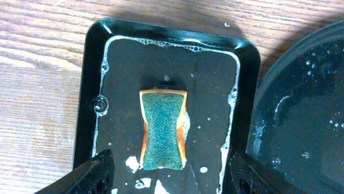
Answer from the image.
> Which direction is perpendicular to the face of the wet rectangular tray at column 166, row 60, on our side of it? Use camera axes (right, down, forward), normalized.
(0.05, 0.07, -1.00)
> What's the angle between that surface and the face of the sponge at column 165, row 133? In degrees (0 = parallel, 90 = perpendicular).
1°.
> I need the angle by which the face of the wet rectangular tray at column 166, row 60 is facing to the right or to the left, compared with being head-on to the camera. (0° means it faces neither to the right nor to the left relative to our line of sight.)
1° right.
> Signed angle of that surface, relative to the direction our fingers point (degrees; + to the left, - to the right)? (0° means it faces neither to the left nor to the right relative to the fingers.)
-4
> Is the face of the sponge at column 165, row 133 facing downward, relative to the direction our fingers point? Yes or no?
No.
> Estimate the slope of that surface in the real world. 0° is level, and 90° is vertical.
1°.
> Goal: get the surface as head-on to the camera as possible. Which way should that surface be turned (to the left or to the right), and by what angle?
Turn it 1° left.
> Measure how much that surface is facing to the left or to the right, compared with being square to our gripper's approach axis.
4° right.
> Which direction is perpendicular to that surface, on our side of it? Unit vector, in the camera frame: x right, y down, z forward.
(0.06, 0.04, -1.00)
